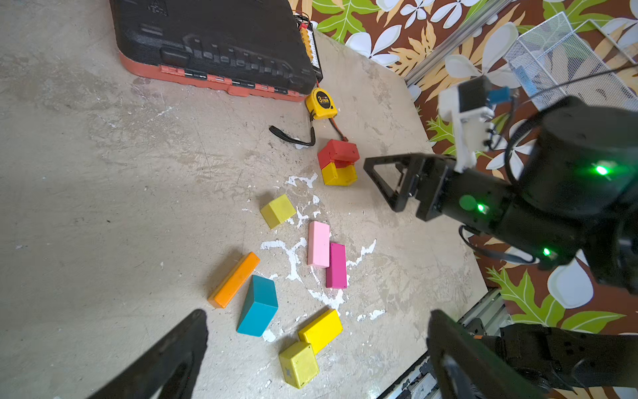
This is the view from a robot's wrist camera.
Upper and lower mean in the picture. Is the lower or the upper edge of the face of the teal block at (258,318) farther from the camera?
Lower.

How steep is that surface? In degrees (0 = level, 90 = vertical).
45°.

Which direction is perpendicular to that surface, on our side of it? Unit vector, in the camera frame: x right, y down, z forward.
(0.28, 0.34, -0.90)

